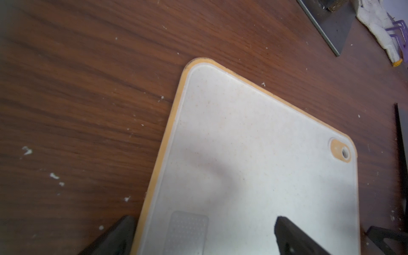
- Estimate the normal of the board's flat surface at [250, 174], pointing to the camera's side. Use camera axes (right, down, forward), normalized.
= (0.36, -0.20, -0.91)
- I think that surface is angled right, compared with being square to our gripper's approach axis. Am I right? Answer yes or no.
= Yes
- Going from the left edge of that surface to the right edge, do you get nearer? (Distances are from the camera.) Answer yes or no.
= No
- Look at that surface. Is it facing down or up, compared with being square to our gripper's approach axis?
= Up
